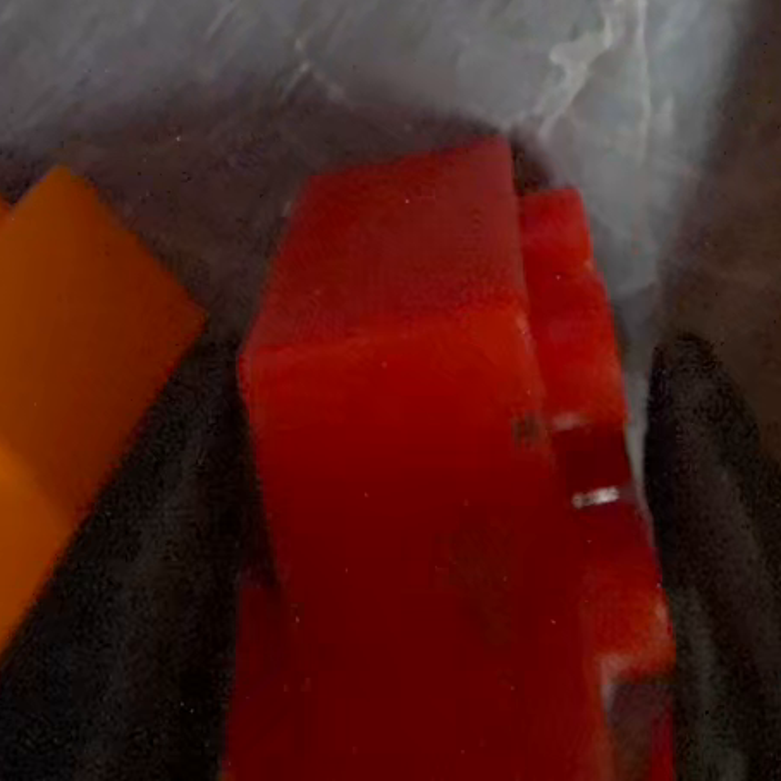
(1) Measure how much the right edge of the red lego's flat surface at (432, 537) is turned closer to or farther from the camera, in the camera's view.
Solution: 2 degrees closer
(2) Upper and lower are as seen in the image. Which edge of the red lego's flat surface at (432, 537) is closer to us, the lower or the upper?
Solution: Upper
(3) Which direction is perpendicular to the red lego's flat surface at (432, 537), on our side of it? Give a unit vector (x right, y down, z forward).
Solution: [-0.06, 0.50, -0.87]
